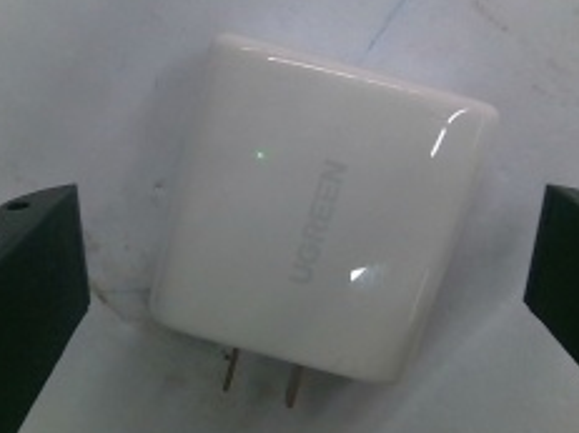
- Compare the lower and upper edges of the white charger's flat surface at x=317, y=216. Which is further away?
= Lower
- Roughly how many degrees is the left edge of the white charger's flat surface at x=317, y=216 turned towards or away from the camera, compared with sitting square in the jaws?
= 3° away
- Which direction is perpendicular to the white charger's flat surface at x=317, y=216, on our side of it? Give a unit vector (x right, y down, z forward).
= [0.01, 0.18, -0.98]
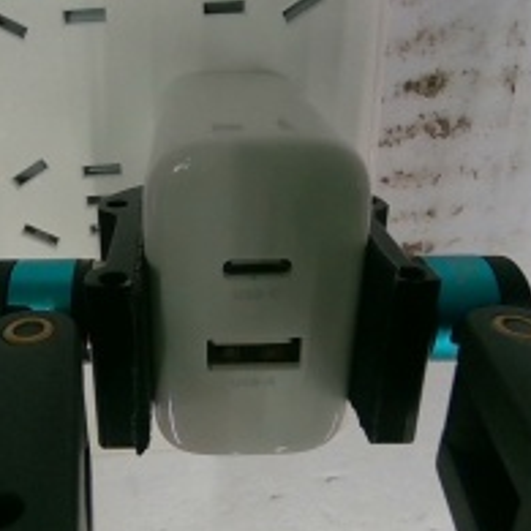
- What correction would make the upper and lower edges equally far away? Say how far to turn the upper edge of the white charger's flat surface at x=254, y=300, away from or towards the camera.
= Turn it 29° away from the camera
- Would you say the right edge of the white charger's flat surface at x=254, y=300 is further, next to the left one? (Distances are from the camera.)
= Yes
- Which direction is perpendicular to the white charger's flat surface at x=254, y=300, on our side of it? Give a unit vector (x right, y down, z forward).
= [0.19, 0.43, -0.88]
